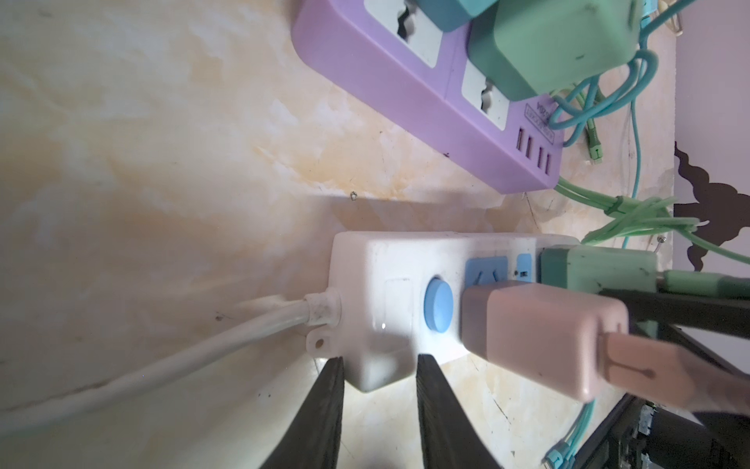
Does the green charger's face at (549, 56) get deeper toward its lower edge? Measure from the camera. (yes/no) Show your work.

Normal (right, down, forward): x=-0.27, y=0.96, z=-0.07
Result: yes

